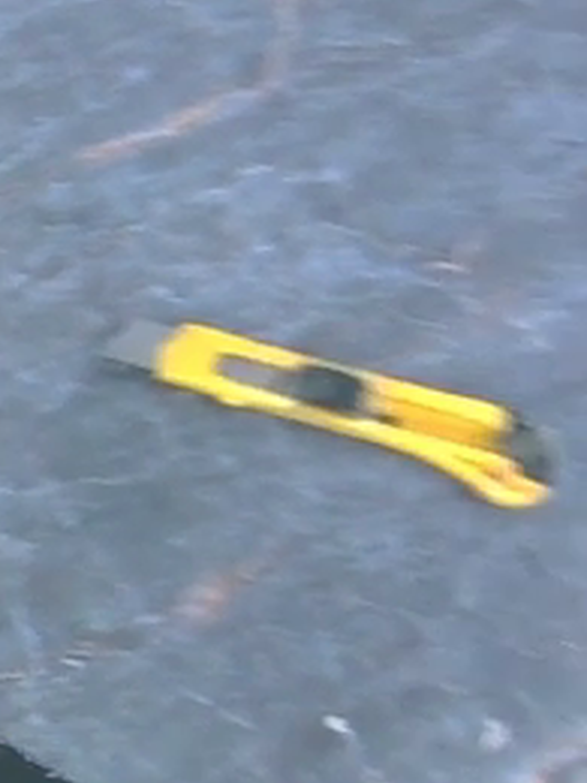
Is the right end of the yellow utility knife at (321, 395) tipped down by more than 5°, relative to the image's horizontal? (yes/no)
Yes
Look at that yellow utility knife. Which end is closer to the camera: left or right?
Left
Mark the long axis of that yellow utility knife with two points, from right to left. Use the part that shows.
(564, 466) and (112, 333)
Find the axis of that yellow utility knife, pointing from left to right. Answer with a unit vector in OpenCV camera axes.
(0.92, 0.32, 0.24)
